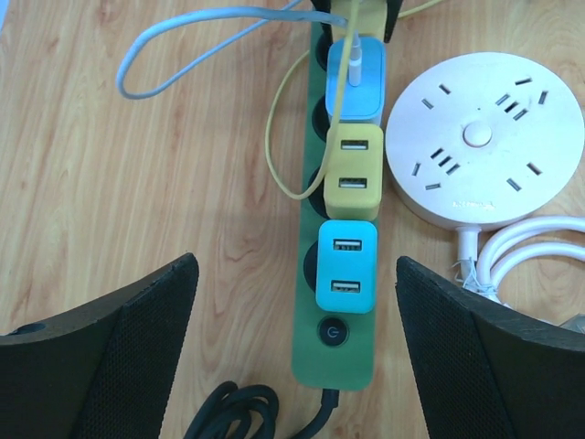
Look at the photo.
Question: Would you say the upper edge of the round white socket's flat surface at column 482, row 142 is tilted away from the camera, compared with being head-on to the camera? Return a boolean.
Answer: True

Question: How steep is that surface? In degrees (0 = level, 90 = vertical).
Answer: 0 degrees

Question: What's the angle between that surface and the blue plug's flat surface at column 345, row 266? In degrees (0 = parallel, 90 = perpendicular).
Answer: 8 degrees

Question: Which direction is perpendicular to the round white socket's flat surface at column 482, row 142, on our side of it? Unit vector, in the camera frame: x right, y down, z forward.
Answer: (-0.32, -0.19, -0.93)

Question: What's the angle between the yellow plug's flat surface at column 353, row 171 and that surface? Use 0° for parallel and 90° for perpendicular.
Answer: 6 degrees

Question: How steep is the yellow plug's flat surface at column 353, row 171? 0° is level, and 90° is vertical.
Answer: 6 degrees

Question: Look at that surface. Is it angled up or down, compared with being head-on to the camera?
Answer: Up

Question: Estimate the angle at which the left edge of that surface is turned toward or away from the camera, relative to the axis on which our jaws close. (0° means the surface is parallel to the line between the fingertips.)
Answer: 12 degrees away

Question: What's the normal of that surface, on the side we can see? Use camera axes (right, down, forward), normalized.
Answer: (-0.22, -0.17, -0.96)

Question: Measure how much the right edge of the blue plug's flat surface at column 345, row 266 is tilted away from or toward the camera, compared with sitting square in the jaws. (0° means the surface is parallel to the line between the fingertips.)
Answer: 11 degrees toward

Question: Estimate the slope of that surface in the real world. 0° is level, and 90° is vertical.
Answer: 8 degrees

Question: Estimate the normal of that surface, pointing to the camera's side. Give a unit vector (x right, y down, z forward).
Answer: (-0.20, -0.13, -0.97)

